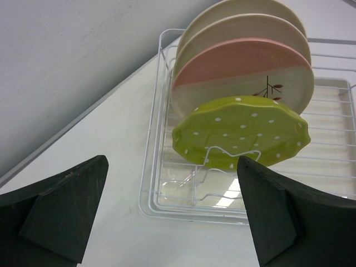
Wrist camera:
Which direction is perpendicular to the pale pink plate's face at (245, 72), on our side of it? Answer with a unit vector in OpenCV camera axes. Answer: x=-0.09, y=0.84, z=-0.54
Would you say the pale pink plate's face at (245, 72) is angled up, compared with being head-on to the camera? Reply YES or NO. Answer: NO
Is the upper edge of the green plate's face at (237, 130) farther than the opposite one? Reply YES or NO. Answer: NO
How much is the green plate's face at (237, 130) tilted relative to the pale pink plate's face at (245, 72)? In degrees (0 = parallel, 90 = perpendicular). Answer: 5 degrees
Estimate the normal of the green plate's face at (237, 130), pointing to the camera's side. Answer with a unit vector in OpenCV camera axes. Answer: x=-0.06, y=0.88, z=-0.47
